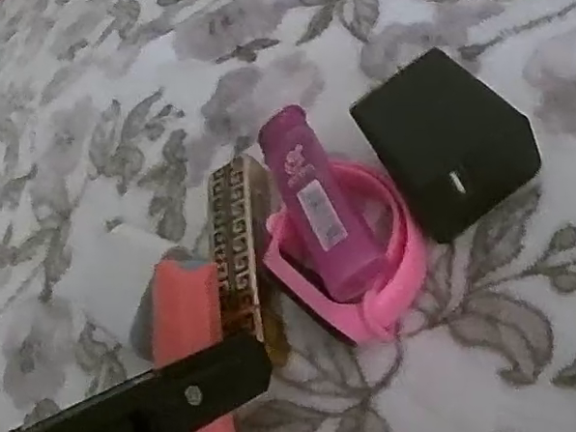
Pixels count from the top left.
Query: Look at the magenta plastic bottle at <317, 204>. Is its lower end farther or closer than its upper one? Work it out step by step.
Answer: Ends: lower <365, 295>; upper <274, 113>
Axis, upper to lower (right, down, forward): [0.31, 0.66, -0.68]
Result: Closer.
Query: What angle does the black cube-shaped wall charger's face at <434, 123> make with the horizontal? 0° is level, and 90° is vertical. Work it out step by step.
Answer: Normal (right, down, forward): [-0.54, -0.50, -0.67]
Up: [-0.52, -0.45, -0.72]
Result: 4 degrees.
